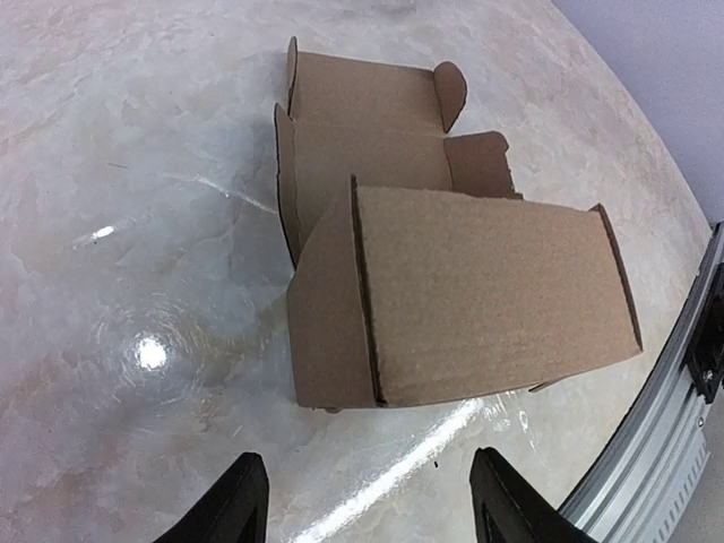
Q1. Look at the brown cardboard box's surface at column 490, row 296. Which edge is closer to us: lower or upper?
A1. the lower edge

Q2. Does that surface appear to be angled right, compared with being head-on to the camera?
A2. yep

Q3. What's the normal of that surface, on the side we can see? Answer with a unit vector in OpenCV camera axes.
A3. [0.29, -0.29, -0.91]

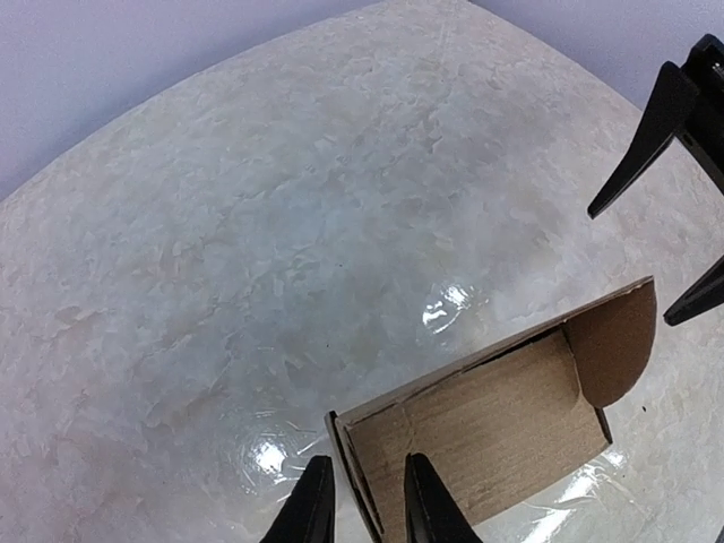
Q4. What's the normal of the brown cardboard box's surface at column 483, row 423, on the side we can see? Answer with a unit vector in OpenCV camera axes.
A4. [0.06, -0.36, -0.93]

